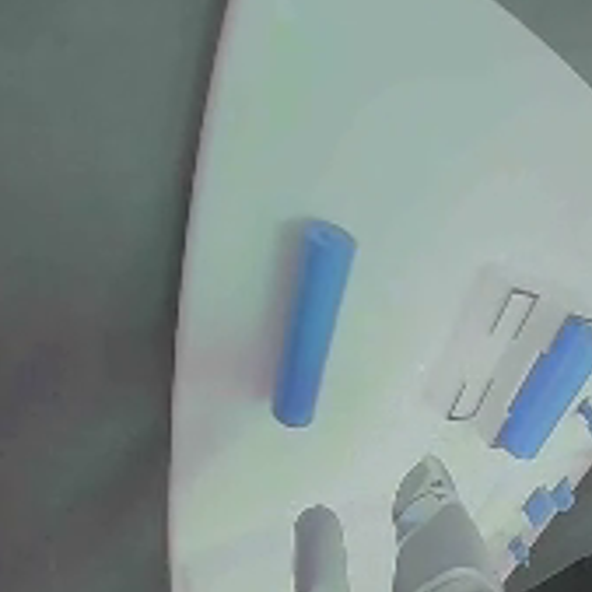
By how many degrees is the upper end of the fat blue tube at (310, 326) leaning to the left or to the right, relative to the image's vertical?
Right by 13 degrees.
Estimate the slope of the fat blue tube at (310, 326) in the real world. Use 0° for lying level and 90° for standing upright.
2 degrees.
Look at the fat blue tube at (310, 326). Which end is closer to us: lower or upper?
Upper.
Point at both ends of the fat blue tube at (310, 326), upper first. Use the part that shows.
(335, 225) and (289, 425)
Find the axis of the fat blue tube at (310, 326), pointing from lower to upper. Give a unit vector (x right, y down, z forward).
x=0.22, y=-0.88, z=-0.41
